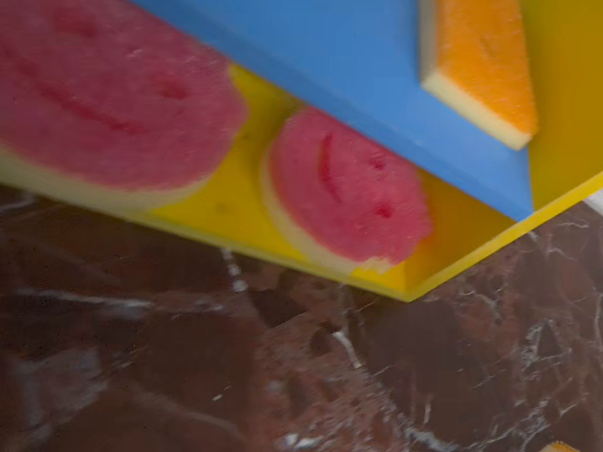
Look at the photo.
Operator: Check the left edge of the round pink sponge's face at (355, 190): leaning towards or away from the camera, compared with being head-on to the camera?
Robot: Towards
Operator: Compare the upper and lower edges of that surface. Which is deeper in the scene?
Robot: Upper
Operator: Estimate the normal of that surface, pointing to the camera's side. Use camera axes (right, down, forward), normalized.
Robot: [0.41, -0.41, -0.81]
